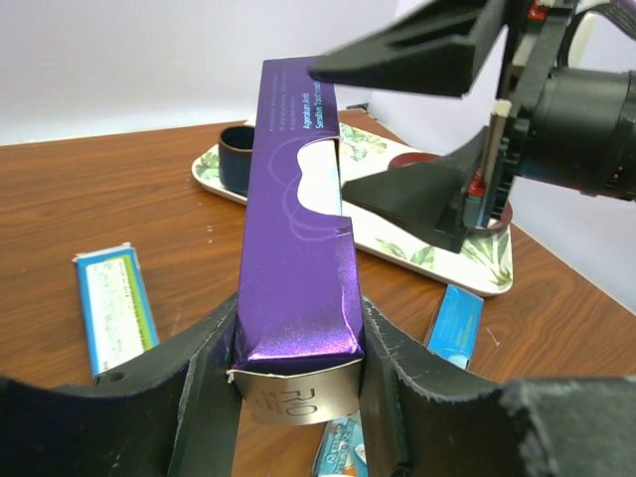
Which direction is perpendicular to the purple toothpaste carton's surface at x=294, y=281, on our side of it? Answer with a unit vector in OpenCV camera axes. [-0.04, -0.66, -0.75]
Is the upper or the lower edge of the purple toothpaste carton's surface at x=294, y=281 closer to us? the lower edge
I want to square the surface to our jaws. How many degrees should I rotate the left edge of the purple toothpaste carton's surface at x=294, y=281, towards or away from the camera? turn it 2 degrees towards the camera
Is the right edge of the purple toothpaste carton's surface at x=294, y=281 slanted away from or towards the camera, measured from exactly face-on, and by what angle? 6 degrees towards the camera
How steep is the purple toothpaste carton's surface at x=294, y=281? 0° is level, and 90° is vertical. 15 degrees
